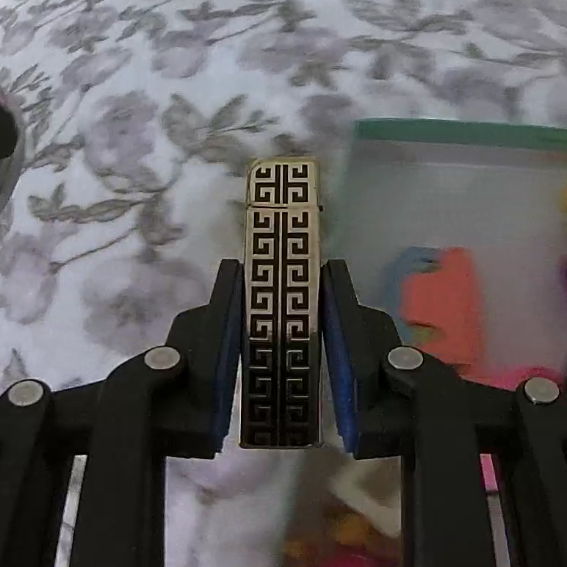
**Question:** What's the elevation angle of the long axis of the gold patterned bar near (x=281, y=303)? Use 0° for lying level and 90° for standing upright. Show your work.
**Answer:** Ends: lower (x=284, y=447); upper (x=278, y=158)
Axis, upper to lower (right, down, forward): (0.02, 0.98, -0.19)
Up: (-0.15, -0.34, -0.93)
Result: 9°

